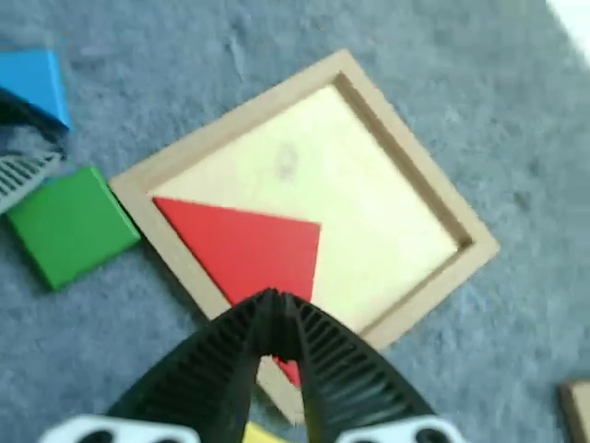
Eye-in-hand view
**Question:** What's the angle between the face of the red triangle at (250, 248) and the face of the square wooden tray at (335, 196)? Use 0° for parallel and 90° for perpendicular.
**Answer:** 3°.

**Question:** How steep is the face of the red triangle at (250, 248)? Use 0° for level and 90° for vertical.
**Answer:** 2°.

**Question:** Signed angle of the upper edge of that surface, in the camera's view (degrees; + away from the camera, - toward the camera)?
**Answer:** 7

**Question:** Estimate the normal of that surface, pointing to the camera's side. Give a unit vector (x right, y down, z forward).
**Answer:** x=0.21, y=-0.18, z=-0.96

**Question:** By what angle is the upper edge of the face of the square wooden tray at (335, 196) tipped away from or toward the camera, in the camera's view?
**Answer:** Away by 13°.

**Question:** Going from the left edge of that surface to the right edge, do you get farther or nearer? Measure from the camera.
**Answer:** Farther.

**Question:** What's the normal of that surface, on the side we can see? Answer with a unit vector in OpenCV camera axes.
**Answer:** x=0.18, y=-0.16, z=-0.97

